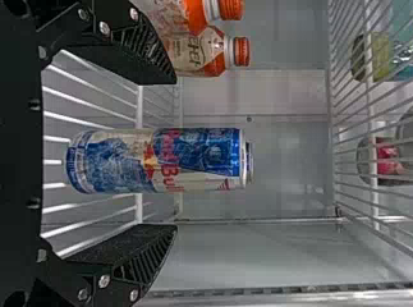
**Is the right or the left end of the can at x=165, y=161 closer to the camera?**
the right end

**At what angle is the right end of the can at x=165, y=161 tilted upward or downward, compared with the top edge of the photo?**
0°

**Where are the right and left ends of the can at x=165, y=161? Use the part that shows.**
x=246, y=161 and x=65, y=161

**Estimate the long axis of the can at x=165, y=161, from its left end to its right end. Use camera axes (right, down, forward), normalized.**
(0.98, 0.00, -0.21)

